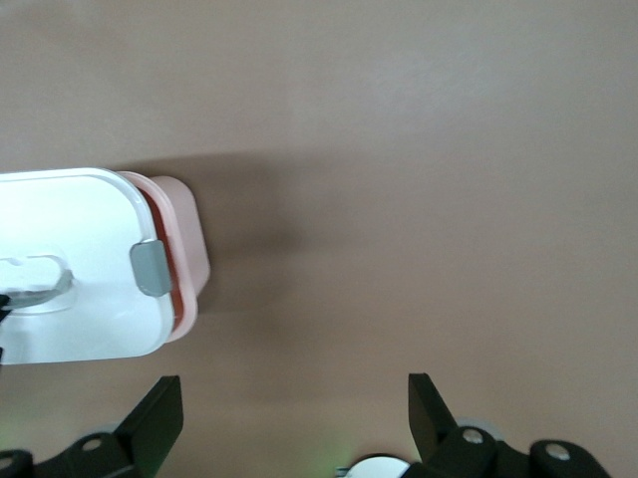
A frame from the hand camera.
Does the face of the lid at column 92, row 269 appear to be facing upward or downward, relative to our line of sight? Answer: Down
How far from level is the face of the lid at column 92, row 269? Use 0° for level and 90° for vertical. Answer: 5 deg
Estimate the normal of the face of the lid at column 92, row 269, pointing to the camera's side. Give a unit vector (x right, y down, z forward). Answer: x=0.00, y=0.30, z=-0.95
